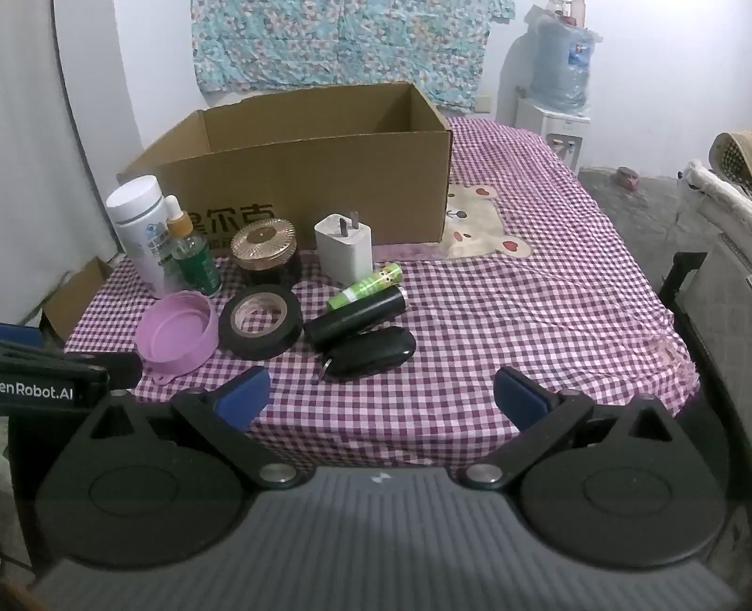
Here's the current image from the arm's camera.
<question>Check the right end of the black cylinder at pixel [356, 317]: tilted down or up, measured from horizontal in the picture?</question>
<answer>Up.</answer>
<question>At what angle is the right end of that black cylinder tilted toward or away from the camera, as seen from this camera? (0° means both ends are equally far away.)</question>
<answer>Away from the camera by 9°.</answer>
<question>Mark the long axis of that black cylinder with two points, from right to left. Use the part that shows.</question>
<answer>[406, 293] and [306, 342]</answer>
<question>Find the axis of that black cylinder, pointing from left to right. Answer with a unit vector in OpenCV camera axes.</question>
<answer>[0.88, -0.43, 0.21]</answer>
